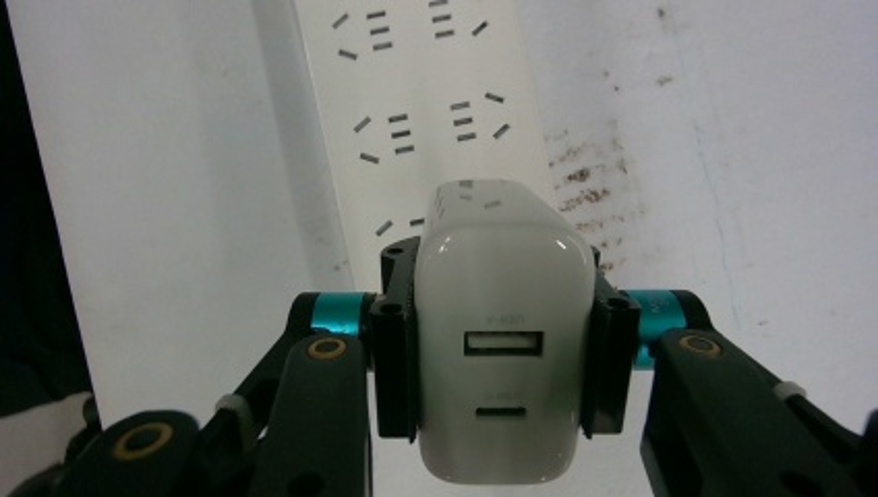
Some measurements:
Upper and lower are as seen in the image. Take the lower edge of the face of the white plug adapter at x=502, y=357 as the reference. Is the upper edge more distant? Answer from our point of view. No
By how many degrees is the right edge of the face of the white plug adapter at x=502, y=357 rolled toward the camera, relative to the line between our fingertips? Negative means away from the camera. 0
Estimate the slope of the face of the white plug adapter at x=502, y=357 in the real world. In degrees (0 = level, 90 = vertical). 14°
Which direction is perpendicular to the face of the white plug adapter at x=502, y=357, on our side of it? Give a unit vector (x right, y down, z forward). x=0.01, y=0.26, z=-0.97
